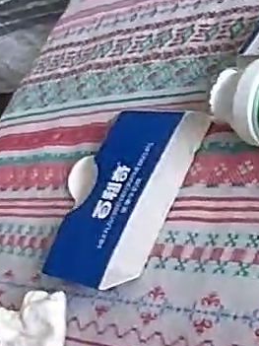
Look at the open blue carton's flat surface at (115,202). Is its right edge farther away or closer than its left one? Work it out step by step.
Normal (right, down, forward): x=-0.59, y=-0.55, z=-0.58
Result: Closer.

